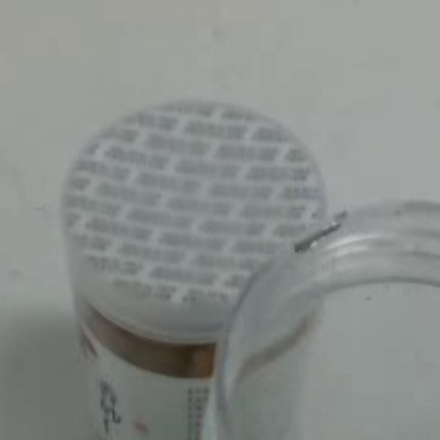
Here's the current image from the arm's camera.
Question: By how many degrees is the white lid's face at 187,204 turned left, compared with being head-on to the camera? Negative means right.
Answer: 1

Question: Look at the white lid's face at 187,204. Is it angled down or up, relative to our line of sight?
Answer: up

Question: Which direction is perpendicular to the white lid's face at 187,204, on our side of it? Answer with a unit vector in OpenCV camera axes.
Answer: [0.01, -0.63, -0.77]

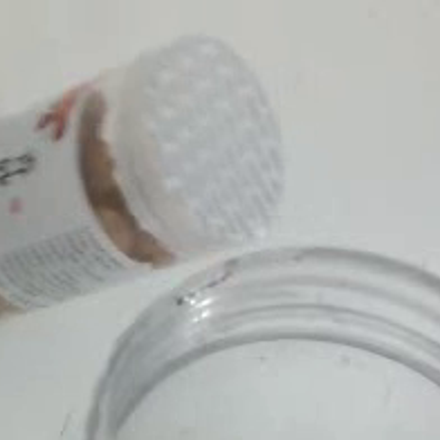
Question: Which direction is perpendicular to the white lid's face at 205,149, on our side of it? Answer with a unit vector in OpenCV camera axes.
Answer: [0.76, -0.23, -0.61]

